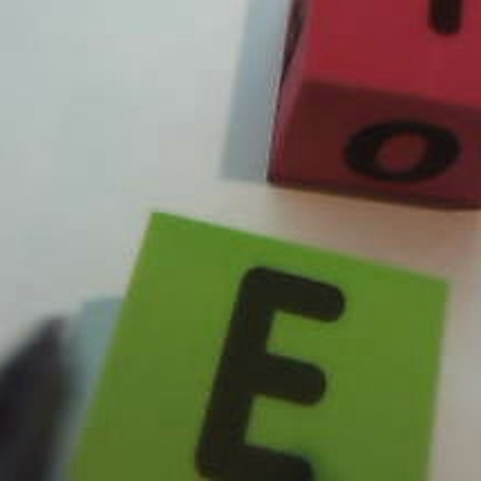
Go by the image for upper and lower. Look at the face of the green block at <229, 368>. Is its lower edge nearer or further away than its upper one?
Nearer.
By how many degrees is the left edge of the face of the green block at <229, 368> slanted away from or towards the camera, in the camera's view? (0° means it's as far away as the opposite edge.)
6° towards the camera.
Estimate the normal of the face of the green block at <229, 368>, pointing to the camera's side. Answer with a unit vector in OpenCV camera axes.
(0.11, -0.32, -0.94)
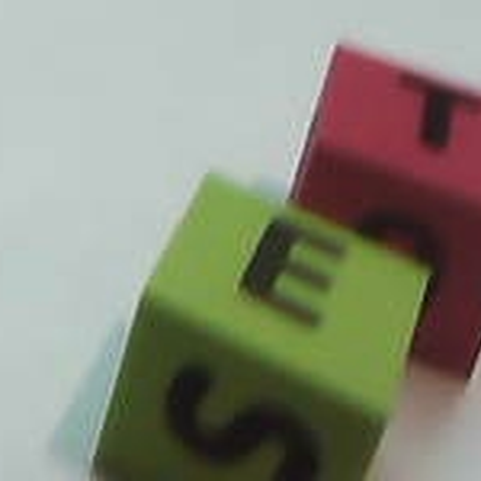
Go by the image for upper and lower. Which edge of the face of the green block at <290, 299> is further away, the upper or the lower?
The upper edge.
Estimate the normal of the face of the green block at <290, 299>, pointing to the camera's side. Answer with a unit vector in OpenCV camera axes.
(0.26, -0.74, -0.62)
